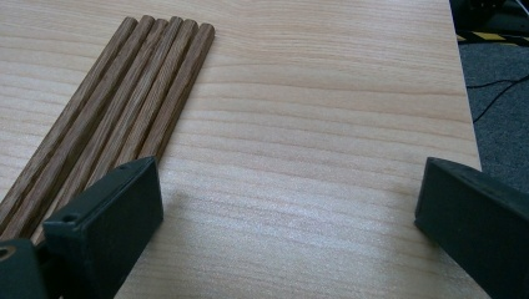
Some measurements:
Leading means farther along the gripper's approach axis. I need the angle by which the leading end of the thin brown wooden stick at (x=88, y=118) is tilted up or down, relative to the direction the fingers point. Up by 47°.
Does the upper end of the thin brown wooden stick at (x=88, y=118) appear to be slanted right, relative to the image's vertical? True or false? True.
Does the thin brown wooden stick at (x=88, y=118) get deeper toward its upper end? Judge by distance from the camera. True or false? True.
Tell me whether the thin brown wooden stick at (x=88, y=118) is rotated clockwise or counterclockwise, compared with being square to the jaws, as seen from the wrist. Clockwise.
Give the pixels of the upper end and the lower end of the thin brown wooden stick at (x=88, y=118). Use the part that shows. (x=150, y=16) and (x=14, y=239)
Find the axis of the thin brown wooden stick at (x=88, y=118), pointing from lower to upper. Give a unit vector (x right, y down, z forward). x=0.24, y=-0.88, z=0.41
